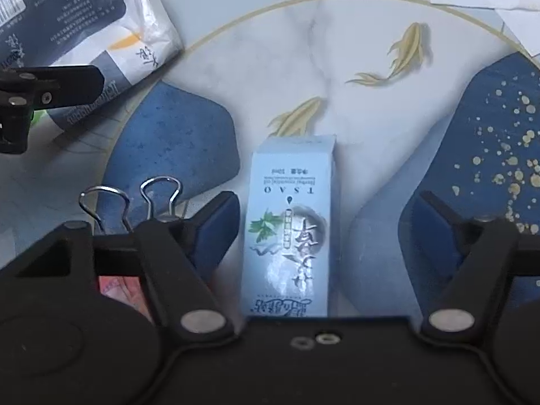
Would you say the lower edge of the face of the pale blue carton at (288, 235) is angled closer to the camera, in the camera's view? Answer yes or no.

yes

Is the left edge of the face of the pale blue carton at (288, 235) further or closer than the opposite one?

further

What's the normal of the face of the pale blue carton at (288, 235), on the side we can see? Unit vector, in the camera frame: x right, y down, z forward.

x=-0.20, y=-0.27, z=-0.94

